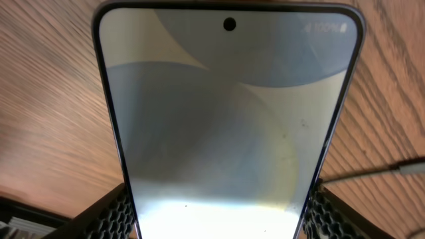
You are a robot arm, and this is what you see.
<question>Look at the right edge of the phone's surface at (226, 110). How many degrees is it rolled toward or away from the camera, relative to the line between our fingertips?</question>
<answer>0 deg</answer>
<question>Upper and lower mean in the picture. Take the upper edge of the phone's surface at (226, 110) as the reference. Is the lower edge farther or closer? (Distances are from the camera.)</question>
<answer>Farther</answer>
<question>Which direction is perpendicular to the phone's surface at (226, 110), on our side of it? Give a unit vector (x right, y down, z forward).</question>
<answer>(-0.01, 0.44, -0.90)</answer>
